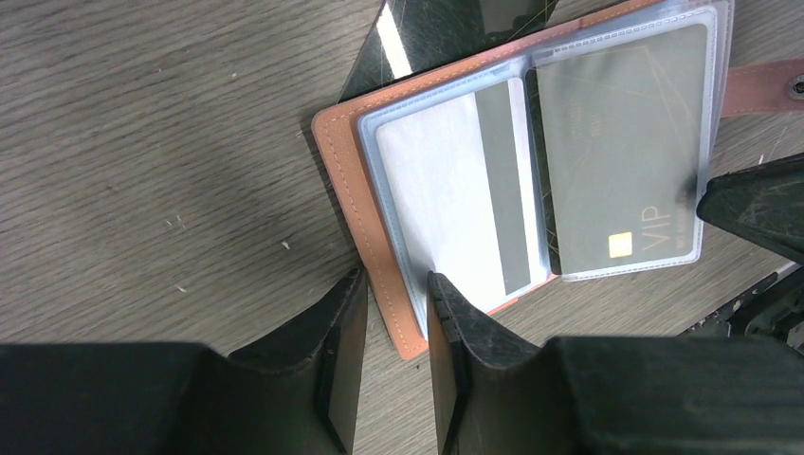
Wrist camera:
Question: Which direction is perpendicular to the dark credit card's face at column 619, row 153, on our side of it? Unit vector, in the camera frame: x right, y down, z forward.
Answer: [-0.24, 0.48, -0.84]

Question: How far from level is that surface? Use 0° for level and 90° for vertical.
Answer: 37°.

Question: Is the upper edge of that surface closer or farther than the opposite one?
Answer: Closer.

